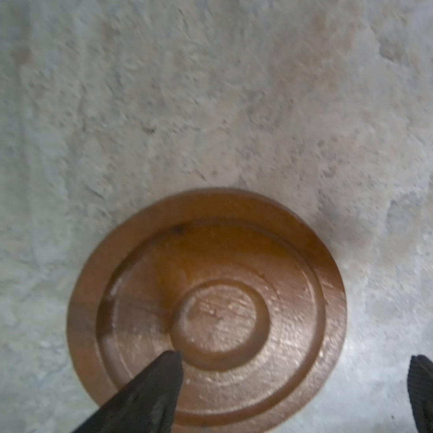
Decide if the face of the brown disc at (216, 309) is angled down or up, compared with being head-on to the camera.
Down
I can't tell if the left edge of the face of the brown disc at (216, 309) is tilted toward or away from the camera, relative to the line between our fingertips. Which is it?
Toward the camera
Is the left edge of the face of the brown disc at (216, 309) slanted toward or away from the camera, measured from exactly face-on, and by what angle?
Away from the camera by 6°
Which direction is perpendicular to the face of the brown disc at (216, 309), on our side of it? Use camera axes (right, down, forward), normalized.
[-0.12, 0.25, -0.96]
